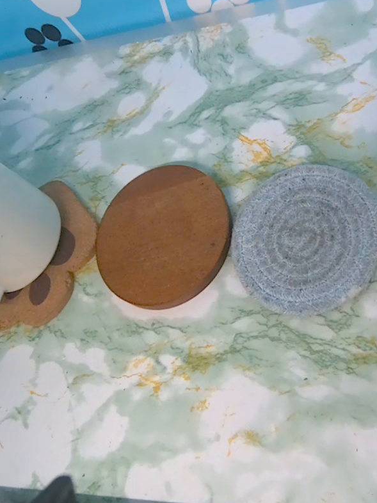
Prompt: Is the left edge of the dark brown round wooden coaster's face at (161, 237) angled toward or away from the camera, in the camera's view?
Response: Away.

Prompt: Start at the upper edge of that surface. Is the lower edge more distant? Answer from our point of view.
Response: No.

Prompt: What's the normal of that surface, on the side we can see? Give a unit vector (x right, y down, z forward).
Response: [-0.37, -0.38, -0.85]

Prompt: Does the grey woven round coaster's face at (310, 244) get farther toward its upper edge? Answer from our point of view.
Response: Yes.

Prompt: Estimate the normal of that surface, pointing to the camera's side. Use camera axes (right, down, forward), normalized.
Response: [-0.36, -0.37, -0.86]

